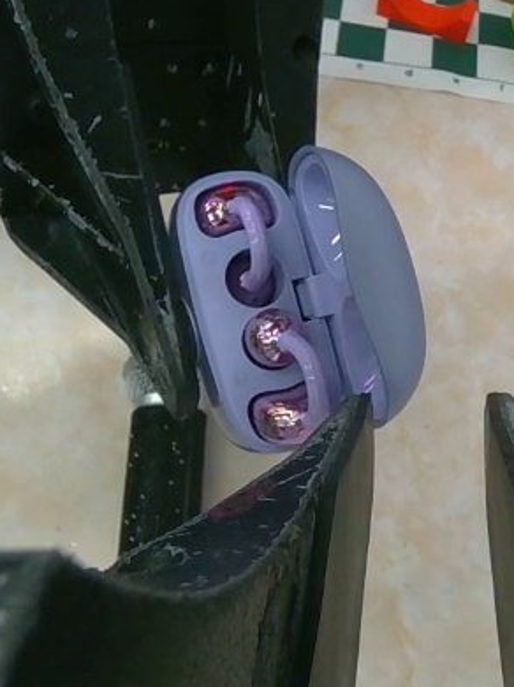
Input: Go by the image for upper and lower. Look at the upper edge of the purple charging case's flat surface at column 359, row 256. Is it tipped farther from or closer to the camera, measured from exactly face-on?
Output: farther from the camera
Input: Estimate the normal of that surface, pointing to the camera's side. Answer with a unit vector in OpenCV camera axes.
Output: [-0.22, -0.08, -0.97]
